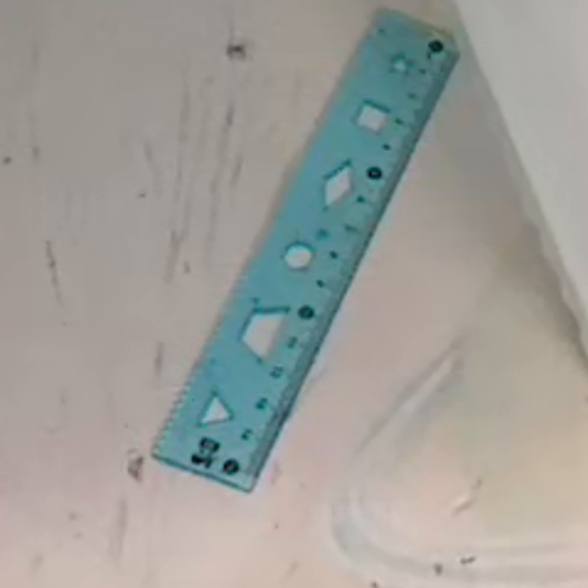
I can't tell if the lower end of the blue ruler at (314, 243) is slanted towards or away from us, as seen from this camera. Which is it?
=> Towards.
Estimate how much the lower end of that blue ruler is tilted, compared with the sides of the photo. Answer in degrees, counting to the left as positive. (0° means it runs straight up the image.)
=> 26
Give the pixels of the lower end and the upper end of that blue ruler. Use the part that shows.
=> (199, 478) and (422, 21)
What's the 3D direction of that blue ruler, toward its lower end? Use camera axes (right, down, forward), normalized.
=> x=-0.40, y=0.86, z=-0.33
